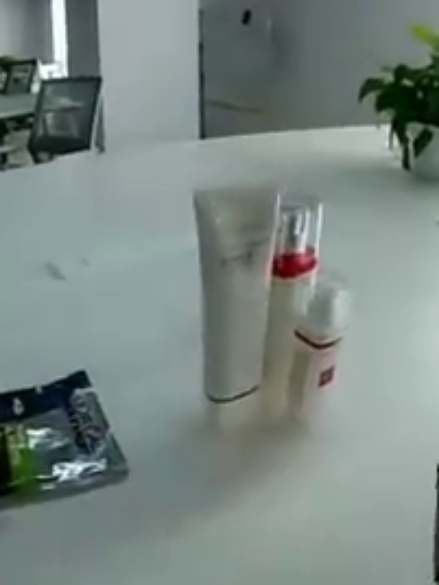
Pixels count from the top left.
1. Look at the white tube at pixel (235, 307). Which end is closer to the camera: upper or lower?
upper
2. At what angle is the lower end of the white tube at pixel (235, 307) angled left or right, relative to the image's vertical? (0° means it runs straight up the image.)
0°
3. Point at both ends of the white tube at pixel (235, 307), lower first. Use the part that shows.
(233, 426) and (234, 188)
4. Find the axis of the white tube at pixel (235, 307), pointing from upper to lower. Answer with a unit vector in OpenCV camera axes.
(0.02, 0.88, 0.48)
